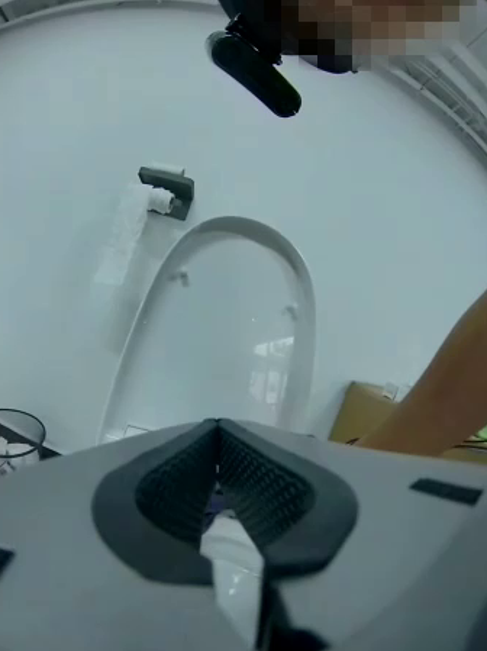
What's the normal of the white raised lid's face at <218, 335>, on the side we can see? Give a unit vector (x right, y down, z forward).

x=0.32, y=-0.06, z=-0.94

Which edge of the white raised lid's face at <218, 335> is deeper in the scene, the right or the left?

Right

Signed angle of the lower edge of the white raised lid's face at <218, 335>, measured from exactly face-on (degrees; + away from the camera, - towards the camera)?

-1

